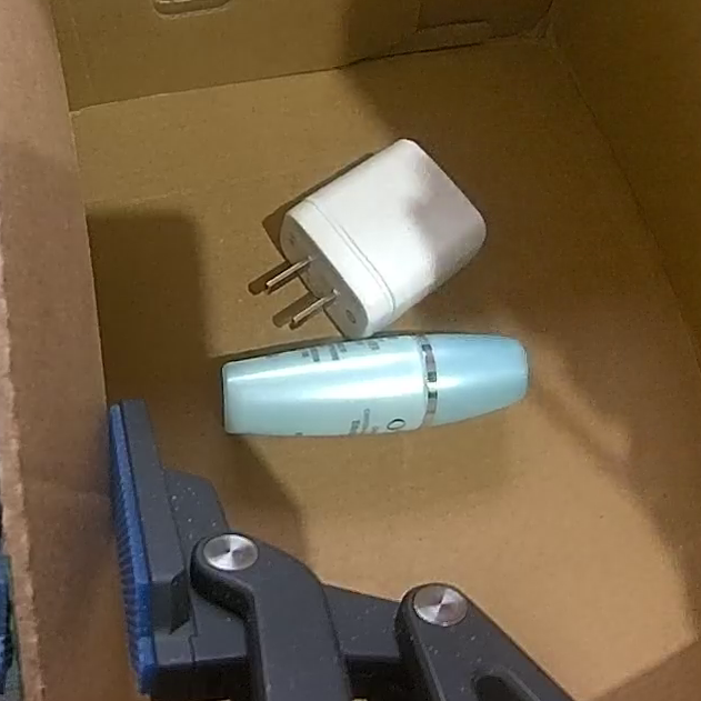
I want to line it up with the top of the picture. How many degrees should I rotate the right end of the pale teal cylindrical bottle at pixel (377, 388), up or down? turn it 7° down
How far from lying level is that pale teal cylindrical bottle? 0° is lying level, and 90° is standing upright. 6°
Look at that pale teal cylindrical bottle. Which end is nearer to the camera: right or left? the left end
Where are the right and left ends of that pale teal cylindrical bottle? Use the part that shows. (530, 364) and (222, 405)
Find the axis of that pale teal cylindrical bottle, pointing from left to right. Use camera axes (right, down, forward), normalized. (0.98, -0.10, 0.19)
